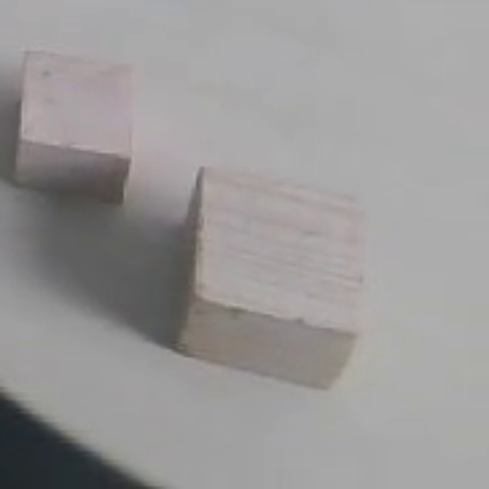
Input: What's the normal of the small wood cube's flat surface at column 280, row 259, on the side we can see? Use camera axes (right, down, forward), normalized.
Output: x=0.15, y=-0.43, z=-0.89
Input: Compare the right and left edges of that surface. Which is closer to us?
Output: left
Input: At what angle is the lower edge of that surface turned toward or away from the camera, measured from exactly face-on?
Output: toward by 25°
